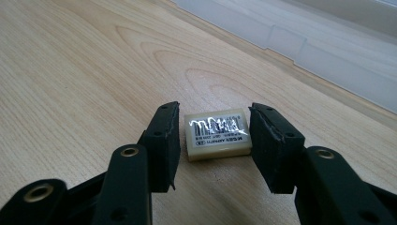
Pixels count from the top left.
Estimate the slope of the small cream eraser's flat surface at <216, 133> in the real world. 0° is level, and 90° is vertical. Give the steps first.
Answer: Normal (right, down, forward): x=-0.03, y=-0.47, z=-0.88
Up: x=-0.03, y=-0.49, z=-0.87
Result: 2 degrees
